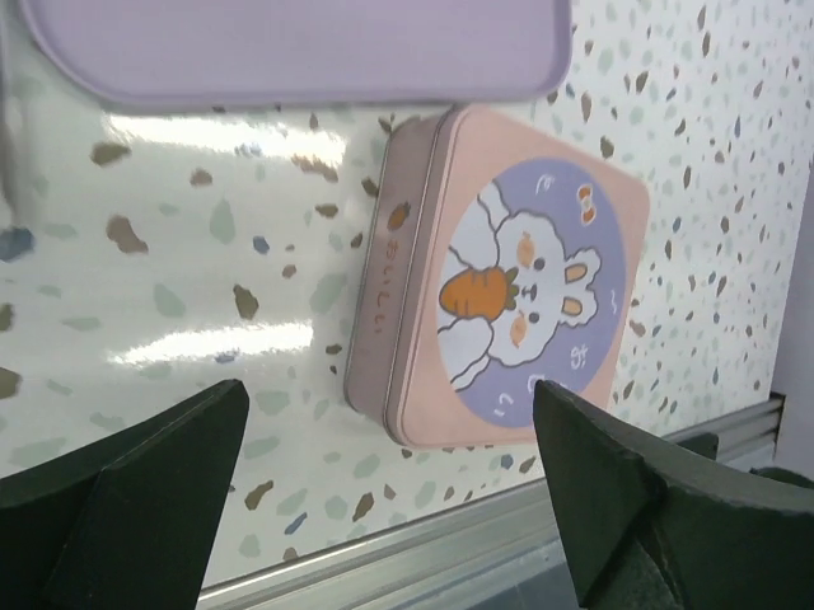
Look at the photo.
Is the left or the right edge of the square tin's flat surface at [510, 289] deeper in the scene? the right edge
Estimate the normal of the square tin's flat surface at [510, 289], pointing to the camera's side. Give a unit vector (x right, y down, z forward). [0.54, 0.16, -0.83]
